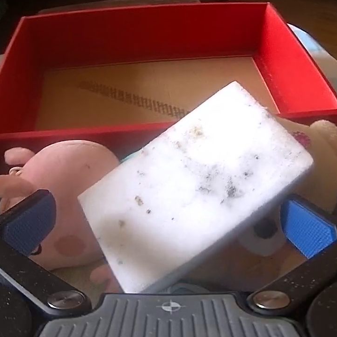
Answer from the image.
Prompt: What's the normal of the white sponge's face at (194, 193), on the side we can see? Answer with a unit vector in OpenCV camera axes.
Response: x=-0.31, y=-0.36, z=-0.88

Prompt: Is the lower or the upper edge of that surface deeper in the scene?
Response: the upper edge

